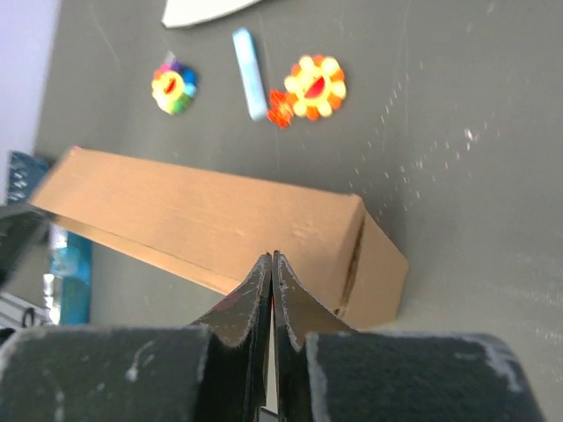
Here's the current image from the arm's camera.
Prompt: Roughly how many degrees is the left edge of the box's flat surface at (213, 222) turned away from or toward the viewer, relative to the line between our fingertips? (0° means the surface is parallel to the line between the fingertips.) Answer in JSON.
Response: {"direction": "away", "degrees": 22}

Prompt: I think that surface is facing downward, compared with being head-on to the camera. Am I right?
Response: Nope

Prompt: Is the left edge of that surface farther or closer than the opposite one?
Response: Farther

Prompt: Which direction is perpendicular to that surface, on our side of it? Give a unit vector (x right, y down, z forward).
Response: x=-0.36, y=-0.46, z=-0.81

